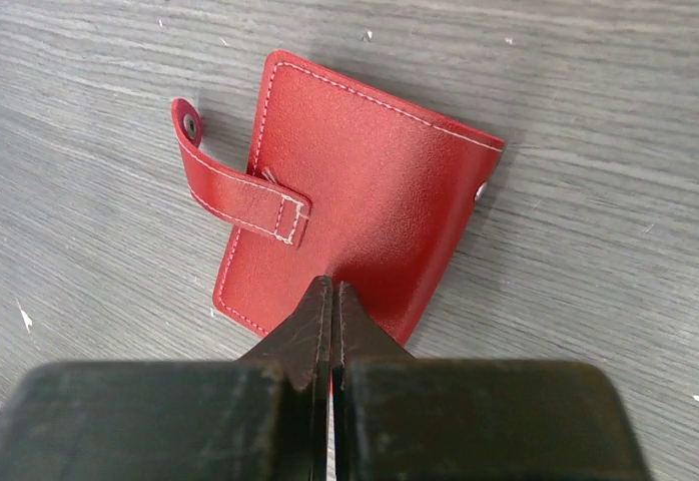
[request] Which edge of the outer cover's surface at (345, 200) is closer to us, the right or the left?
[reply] The right edge.
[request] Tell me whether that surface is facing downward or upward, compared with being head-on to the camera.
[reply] Downward.
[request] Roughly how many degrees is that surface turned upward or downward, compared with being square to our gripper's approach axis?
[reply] 35 deg upward.
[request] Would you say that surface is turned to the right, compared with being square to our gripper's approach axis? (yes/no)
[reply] No.
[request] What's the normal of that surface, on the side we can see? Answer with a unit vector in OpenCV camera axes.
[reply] [-0.39, 0.24, -0.89]
